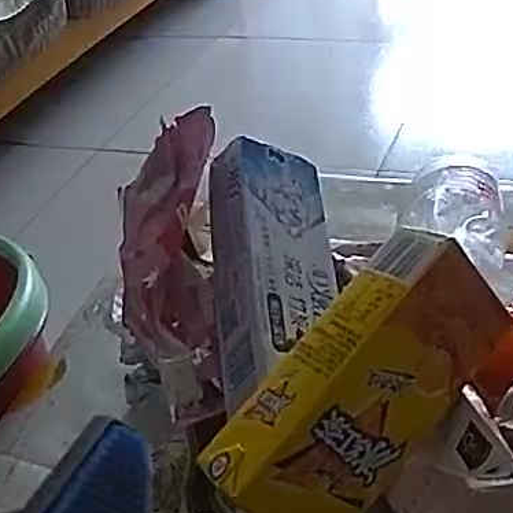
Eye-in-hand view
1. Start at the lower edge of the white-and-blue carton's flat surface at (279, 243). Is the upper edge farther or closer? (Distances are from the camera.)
farther
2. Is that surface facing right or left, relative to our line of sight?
right
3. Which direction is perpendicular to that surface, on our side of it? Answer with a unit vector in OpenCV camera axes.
[0.48, -0.56, -0.67]
